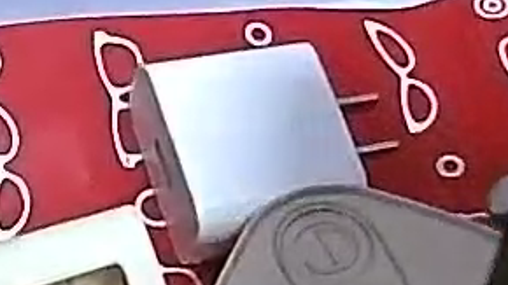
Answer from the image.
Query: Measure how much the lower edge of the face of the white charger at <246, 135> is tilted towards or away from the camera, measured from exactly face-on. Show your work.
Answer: Normal (right, down, forward): (0.25, -0.52, -0.82)
Result: 33 degrees towards the camera
